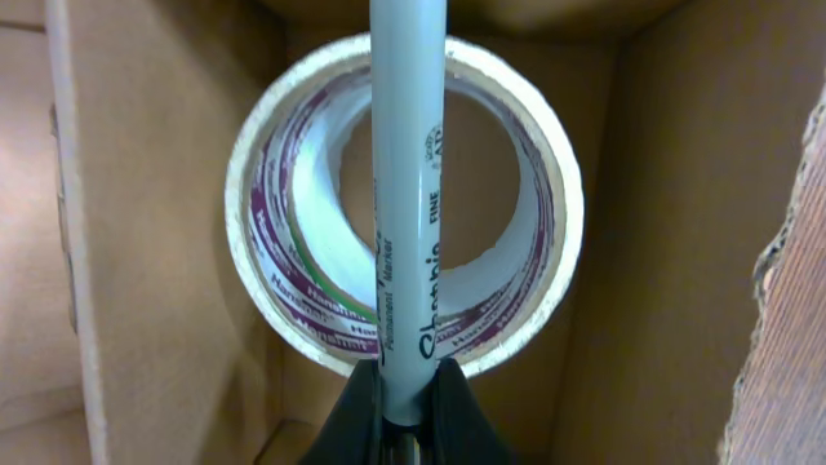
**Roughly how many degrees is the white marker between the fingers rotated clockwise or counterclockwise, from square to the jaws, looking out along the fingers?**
0°.

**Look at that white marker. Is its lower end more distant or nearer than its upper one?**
More distant.

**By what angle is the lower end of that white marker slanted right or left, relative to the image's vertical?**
0°.

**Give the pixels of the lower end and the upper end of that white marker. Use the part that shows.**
[406, 425] and [408, 0]

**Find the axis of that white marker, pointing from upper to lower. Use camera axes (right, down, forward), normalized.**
x=-0.01, y=0.95, z=0.30

